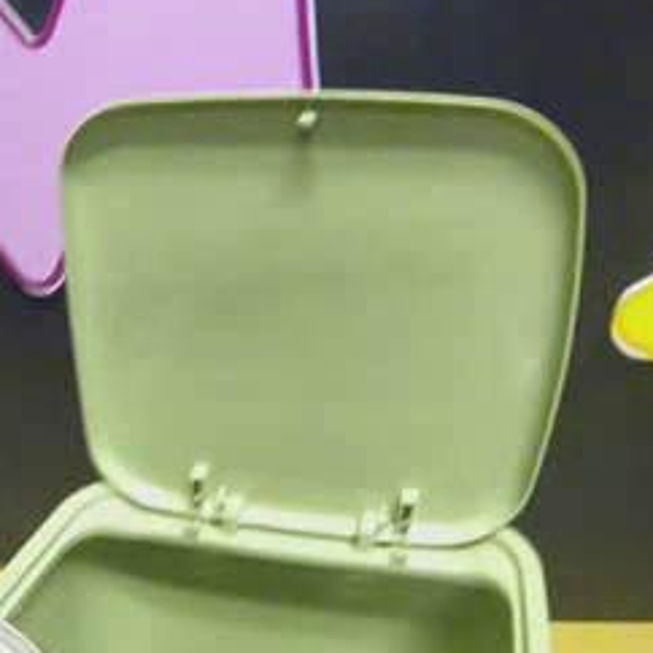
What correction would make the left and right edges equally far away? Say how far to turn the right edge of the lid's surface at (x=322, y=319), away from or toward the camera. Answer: Turn it 8 deg away from the camera.
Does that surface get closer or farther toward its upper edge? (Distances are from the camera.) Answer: Closer.
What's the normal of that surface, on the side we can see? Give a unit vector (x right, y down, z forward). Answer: x=-0.13, y=0.39, z=-0.91
